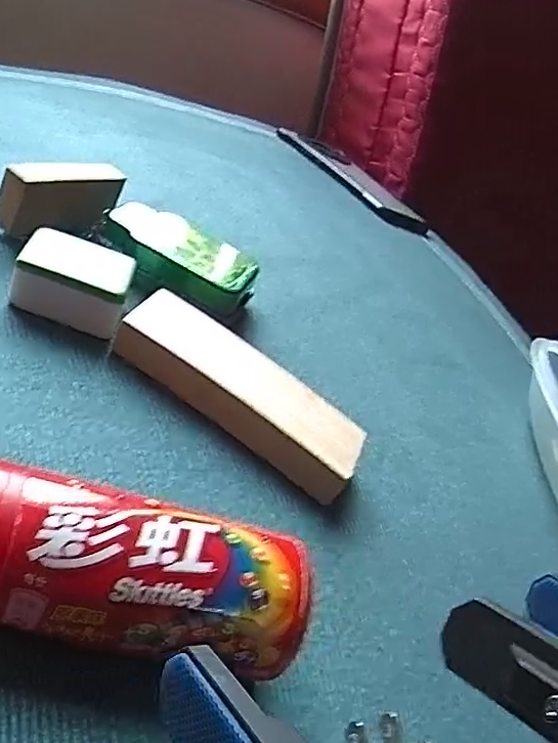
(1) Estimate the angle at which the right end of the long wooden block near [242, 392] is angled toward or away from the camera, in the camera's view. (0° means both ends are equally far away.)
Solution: toward the camera by 3°
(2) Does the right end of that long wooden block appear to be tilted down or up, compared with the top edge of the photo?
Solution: down
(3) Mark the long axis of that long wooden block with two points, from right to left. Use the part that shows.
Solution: [352, 479] and [127, 312]
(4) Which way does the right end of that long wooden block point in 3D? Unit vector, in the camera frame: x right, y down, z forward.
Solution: (0.83, 0.56, -0.03)
